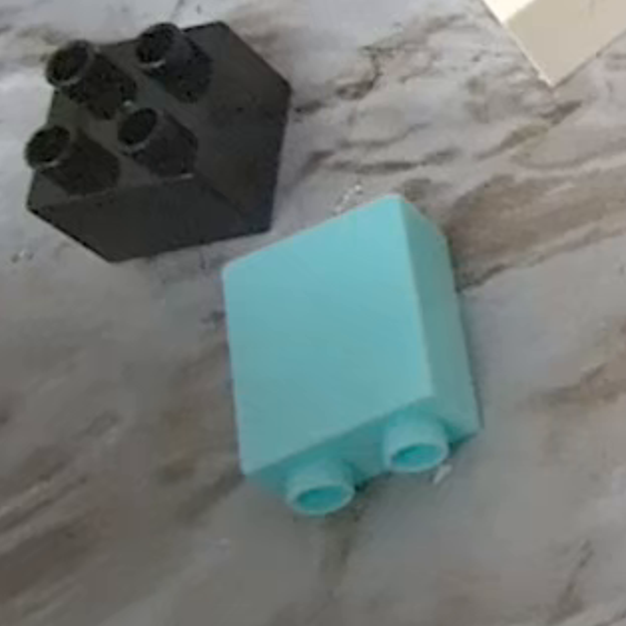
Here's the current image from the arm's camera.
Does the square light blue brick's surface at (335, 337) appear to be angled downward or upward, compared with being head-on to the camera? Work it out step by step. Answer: Normal (right, down, forward): [-0.56, -0.43, -0.71]
Result: upward
